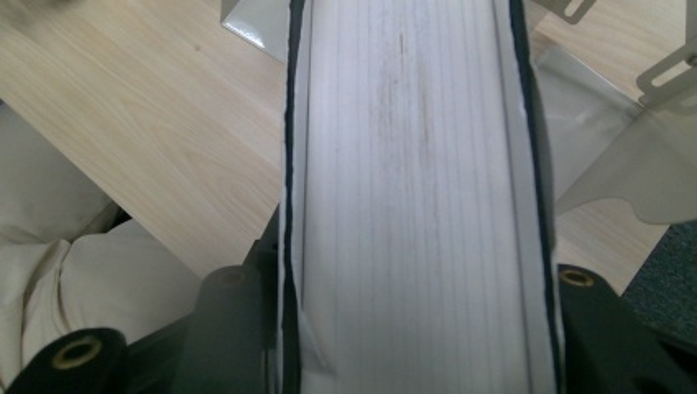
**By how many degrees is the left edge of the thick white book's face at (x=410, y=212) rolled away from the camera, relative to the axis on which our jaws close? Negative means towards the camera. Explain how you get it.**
Normal (right, down, forward): (-0.08, -0.14, -0.99)
Line between the fingertips: (1.00, 0.01, 0.01)
Result: 5

